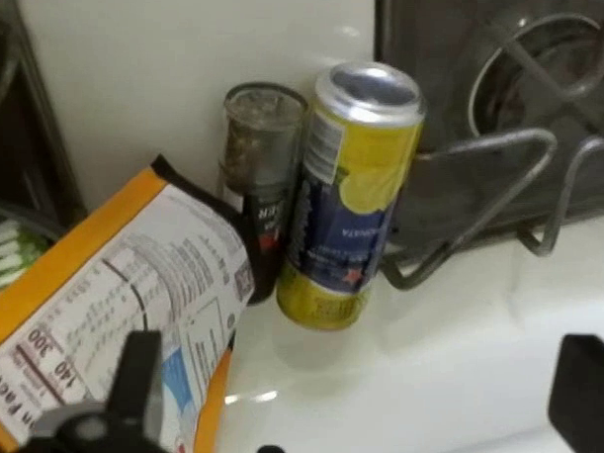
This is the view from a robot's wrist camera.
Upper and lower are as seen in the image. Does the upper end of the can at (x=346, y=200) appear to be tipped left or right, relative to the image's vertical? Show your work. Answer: Ends: upper (x=381, y=63); lower (x=313, y=328)
Result: right
